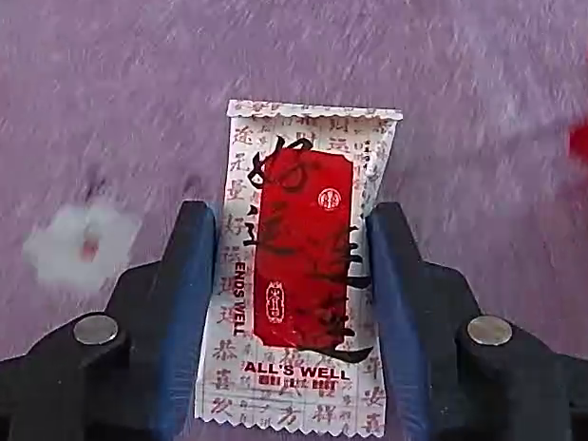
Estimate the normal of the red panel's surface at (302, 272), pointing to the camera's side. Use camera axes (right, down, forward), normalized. [-0.09, -0.11, -0.99]
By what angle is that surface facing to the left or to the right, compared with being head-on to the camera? to the left by 4°
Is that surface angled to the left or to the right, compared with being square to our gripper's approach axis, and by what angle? to the left by 8°
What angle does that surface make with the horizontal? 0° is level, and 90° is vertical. 10°
